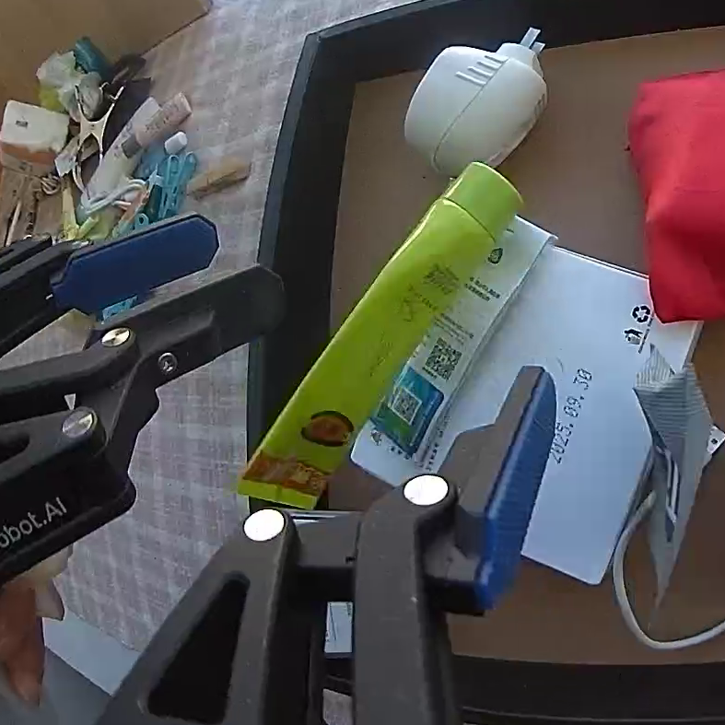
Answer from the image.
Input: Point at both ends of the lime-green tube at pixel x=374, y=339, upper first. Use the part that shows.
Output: x=500, y=175 and x=263, y=510
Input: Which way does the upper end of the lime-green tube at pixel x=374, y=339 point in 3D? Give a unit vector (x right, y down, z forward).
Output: [0.59, -0.79, -0.16]
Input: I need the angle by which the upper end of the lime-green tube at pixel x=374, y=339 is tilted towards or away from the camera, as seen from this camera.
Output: Towards by 8°
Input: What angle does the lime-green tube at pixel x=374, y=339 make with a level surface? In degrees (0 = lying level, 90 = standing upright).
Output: 6°
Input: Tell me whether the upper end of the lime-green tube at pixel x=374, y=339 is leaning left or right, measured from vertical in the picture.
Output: Right
